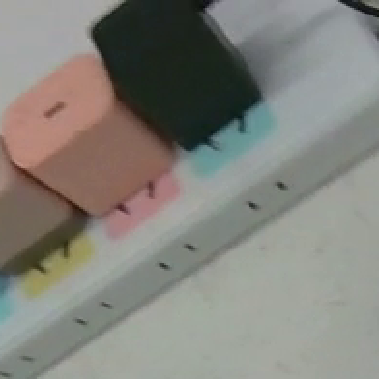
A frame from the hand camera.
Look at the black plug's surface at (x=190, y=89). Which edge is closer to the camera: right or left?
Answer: The left edge
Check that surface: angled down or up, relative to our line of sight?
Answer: Down
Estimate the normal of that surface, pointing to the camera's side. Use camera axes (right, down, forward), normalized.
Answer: x=0.36, y=0.70, z=-0.61
